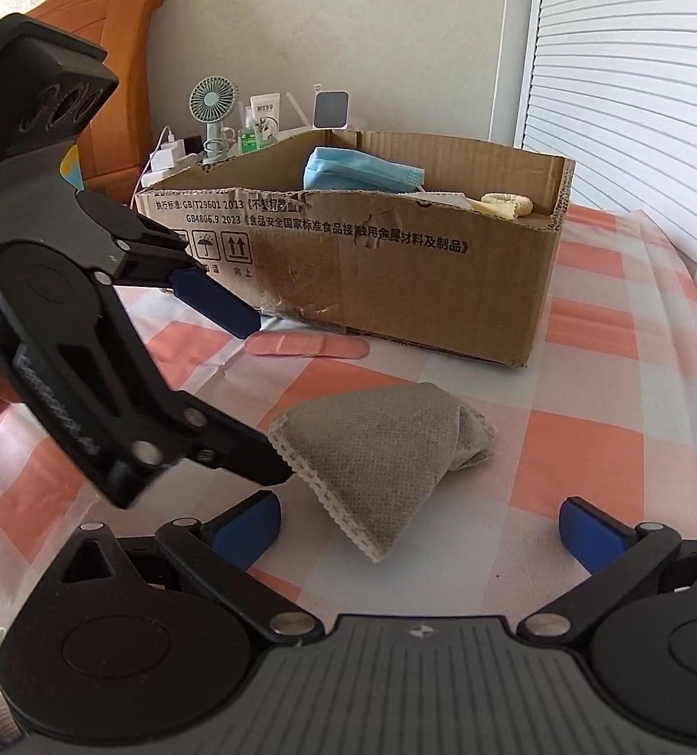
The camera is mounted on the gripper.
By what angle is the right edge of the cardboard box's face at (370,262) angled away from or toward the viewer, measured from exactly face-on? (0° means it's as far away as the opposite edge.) 26 degrees toward
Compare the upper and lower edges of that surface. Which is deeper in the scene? lower
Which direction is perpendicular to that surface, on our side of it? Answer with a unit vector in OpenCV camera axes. (-0.43, 0.61, -0.66)
